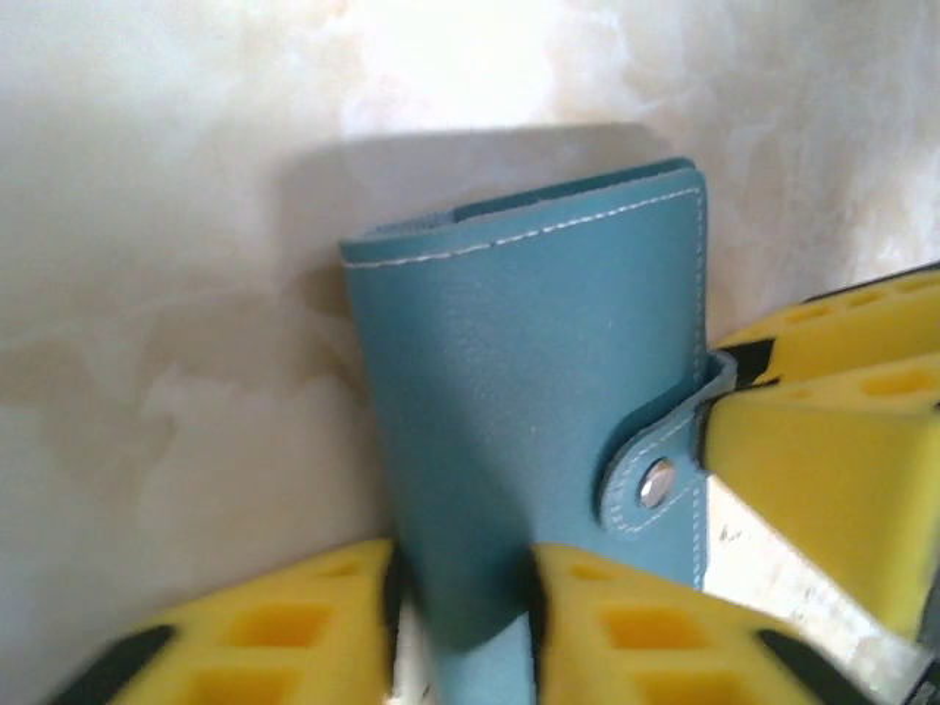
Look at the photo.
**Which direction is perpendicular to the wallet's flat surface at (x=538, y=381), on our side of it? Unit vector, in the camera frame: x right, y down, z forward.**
[0.62, 0.20, -0.76]

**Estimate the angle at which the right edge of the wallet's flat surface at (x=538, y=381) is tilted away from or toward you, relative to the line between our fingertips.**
Away from me by 38°

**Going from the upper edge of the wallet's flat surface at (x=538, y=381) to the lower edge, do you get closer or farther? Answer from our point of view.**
Farther

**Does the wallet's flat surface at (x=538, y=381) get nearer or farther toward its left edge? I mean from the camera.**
Nearer

